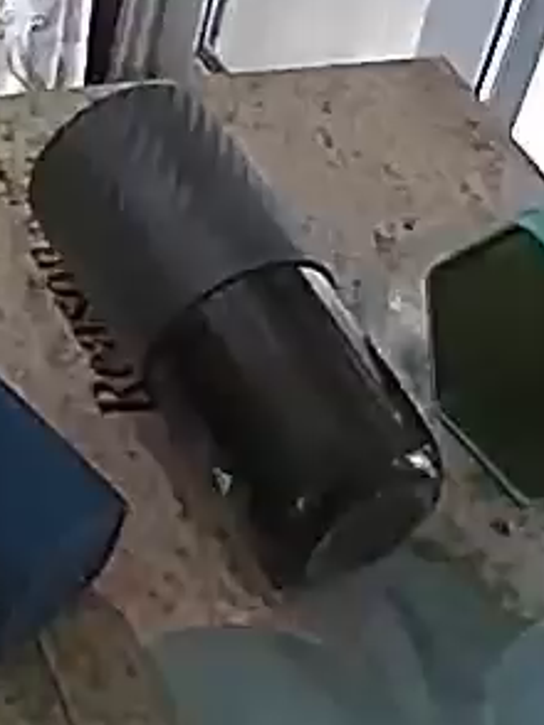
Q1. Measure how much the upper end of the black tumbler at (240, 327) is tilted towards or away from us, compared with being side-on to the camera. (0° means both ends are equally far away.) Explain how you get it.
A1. Ends: upper (95, 101); lower (379, 556)
Axis, lower to upper (right, down, forward): [-0.48, -0.77, 0.42]
Result: away from us by 27 deg

